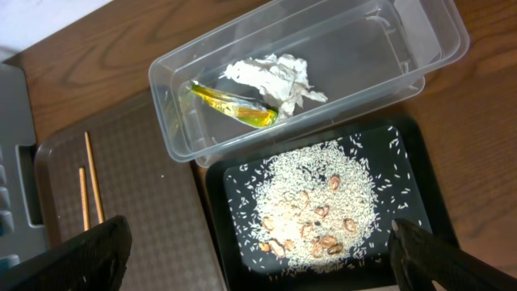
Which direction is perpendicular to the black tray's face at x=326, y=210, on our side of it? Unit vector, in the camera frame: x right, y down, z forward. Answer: x=-0.25, y=-0.07, z=-0.97
